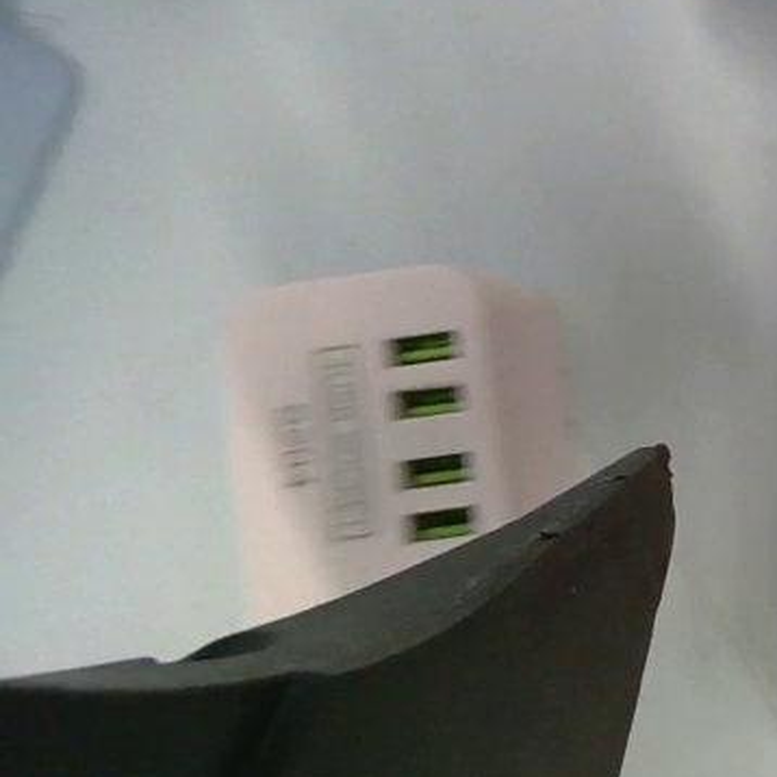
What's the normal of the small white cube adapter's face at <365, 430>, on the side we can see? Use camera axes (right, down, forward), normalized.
x=-0.50, y=-0.02, z=-0.86
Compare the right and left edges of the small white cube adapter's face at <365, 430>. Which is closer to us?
the right edge
